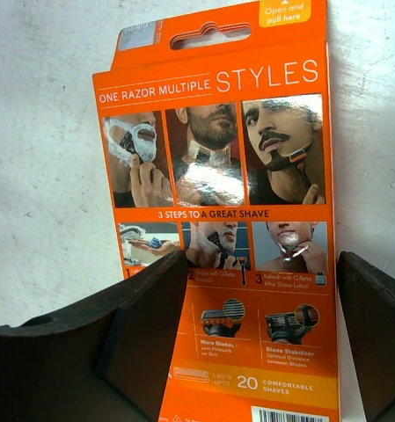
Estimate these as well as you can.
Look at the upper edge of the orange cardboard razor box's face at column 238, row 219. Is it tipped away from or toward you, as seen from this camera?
toward me
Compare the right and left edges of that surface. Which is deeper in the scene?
the left edge
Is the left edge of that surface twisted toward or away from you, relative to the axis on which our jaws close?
away from me
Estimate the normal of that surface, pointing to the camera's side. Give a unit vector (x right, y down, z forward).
x=-0.46, y=0.20, z=-0.87
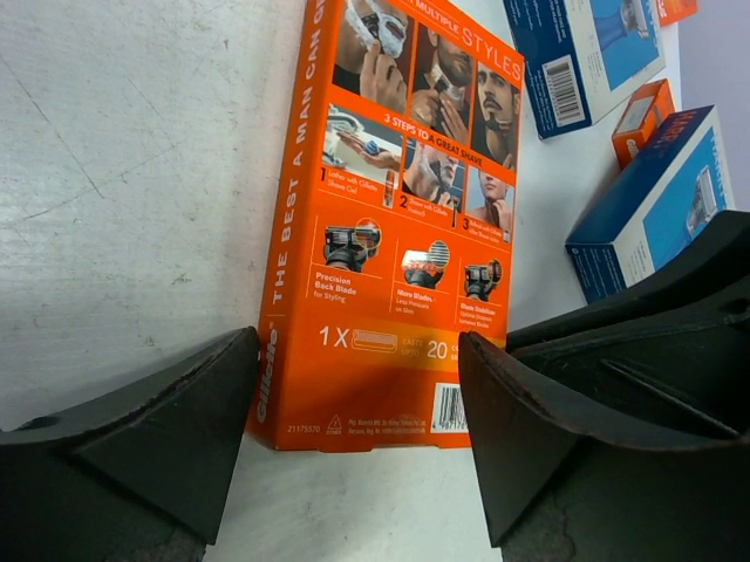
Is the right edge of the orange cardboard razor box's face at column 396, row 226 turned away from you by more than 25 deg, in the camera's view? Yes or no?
yes
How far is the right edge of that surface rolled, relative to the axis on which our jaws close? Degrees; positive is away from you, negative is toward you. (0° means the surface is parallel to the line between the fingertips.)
35
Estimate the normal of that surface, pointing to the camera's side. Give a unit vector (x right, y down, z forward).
x=0.57, y=-0.06, z=-0.82
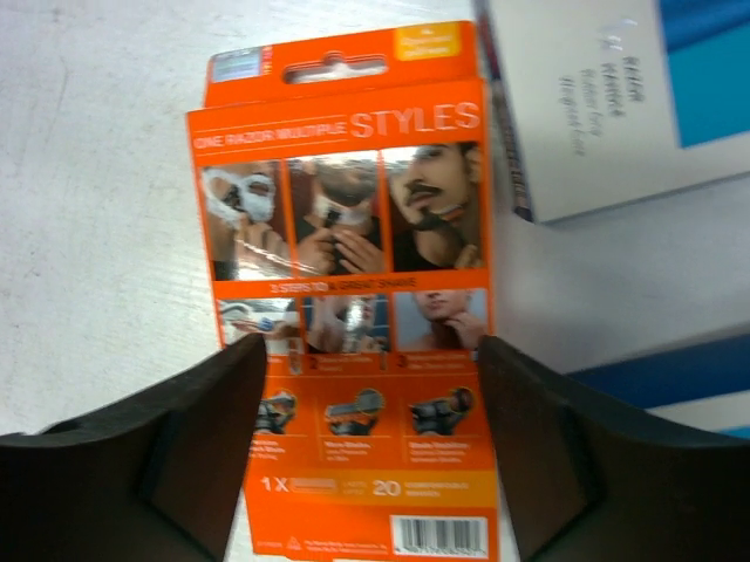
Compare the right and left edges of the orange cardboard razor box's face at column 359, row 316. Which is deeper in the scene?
the left edge
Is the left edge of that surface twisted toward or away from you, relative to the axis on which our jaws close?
away from me
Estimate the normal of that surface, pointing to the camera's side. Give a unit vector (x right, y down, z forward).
x=-0.15, y=0.21, z=-0.97
